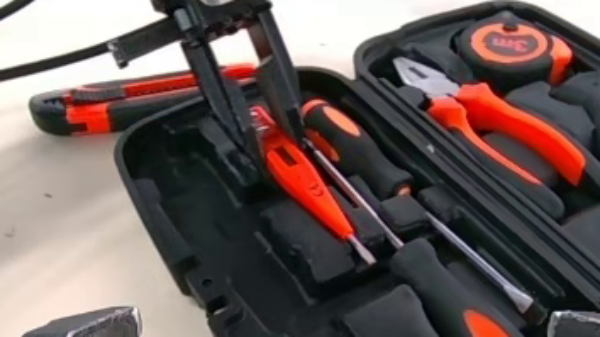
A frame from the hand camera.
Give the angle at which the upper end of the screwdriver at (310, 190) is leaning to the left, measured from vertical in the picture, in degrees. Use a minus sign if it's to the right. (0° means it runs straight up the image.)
39
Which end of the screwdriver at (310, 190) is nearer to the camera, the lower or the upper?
the lower end
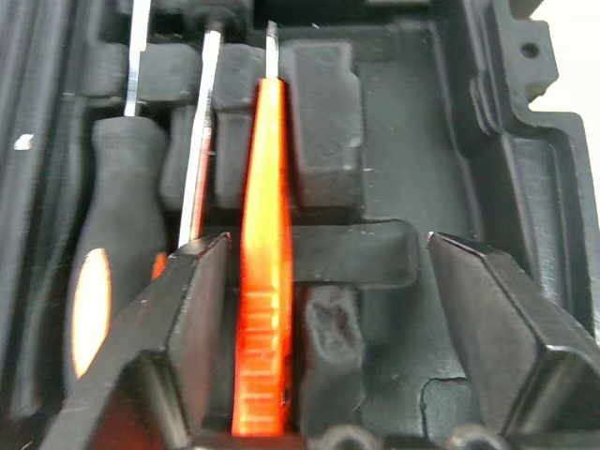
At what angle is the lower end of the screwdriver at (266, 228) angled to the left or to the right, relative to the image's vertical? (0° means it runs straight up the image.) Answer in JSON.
{"direction": "left", "degrees": 1}
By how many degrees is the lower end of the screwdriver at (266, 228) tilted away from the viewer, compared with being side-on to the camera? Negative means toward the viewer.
-18
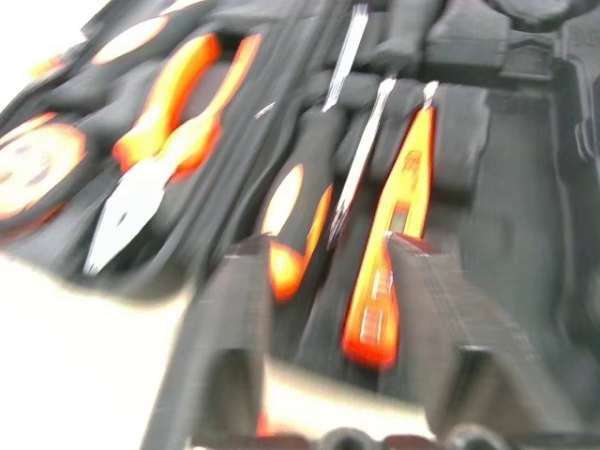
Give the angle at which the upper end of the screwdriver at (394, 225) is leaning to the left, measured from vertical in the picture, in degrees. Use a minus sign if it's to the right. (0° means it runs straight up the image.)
-16
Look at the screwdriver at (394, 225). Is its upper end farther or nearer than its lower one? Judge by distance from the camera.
farther
